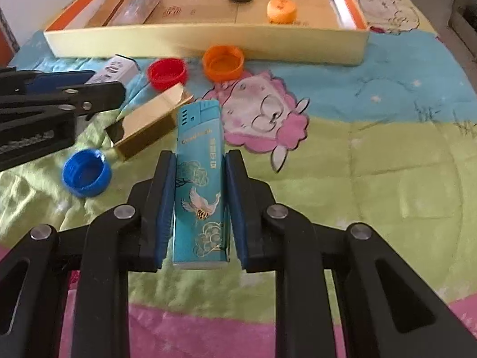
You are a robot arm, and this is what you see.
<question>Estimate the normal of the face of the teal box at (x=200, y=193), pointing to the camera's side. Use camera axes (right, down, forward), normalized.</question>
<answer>(-0.05, -0.40, -0.91)</answer>
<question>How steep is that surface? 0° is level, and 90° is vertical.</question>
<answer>4°</answer>
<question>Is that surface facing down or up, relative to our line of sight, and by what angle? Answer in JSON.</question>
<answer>{"direction": "up", "degrees": 21}</answer>
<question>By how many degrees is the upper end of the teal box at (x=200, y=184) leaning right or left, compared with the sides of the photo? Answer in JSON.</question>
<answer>{"direction": "left", "degrees": 2}</answer>
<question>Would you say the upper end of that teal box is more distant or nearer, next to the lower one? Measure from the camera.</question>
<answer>more distant</answer>
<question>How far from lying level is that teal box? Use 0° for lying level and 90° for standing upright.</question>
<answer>3°</answer>
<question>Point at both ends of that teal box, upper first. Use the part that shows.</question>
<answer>(x=198, y=100) and (x=203, y=268)</answer>
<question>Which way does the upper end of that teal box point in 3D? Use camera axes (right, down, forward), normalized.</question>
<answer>(-0.10, -0.91, 0.40)</answer>
